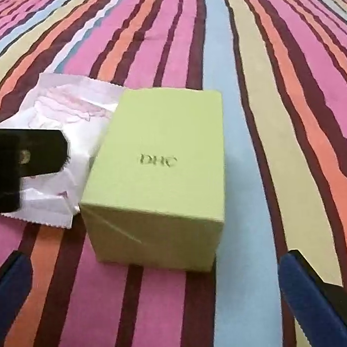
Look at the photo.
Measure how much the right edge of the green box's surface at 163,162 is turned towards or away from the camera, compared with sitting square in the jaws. 1° towards
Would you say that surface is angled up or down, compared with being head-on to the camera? up
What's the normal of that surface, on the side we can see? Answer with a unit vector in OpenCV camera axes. x=0.02, y=-0.66, z=-0.75
